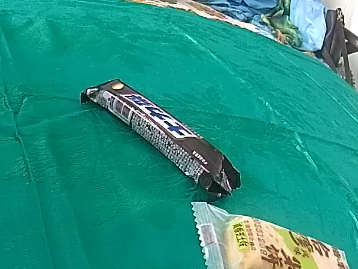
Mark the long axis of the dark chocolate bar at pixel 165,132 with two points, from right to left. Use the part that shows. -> 234,192 and 91,78
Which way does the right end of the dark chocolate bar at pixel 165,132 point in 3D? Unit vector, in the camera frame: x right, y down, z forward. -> x=0.73, y=0.56, z=-0.38
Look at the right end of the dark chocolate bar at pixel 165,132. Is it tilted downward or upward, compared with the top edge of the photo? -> Downward.
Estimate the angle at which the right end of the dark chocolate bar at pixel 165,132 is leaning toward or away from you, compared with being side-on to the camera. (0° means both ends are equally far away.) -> 25° toward me.
